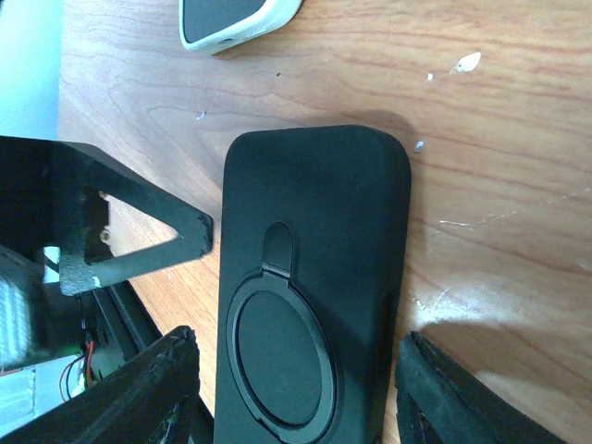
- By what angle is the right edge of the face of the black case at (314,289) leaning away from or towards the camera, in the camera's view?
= 45 deg towards the camera.
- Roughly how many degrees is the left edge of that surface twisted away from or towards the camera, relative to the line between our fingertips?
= 45 deg away from the camera.
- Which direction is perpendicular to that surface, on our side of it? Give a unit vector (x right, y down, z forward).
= (-0.73, 0.04, -0.69)
